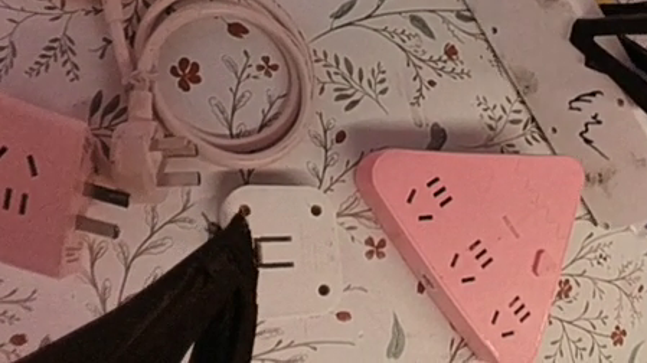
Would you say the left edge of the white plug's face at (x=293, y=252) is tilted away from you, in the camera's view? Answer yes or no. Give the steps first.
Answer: Normal (right, down, forward): x=0.33, y=-0.14, z=-0.94
Result: No
